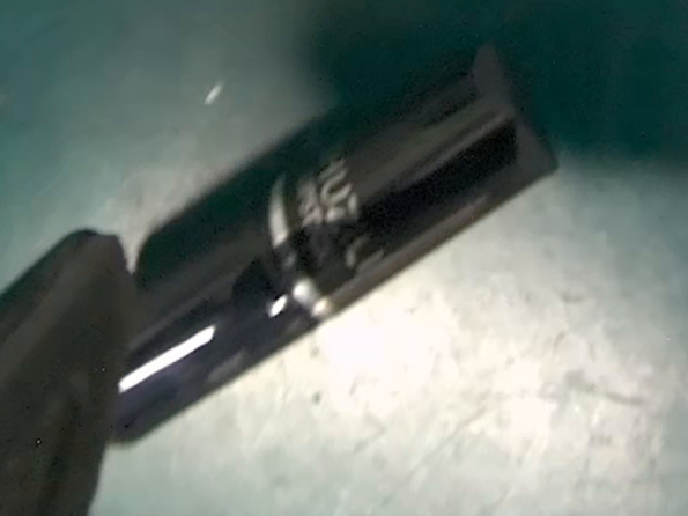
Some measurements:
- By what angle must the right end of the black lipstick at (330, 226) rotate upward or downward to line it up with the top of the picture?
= turn it 31 degrees downward
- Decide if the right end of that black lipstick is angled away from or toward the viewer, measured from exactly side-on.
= toward the viewer
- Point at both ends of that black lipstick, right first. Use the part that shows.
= (527, 107) and (93, 371)
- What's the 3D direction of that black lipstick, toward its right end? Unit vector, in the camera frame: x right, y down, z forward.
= (0.83, -0.41, -0.38)
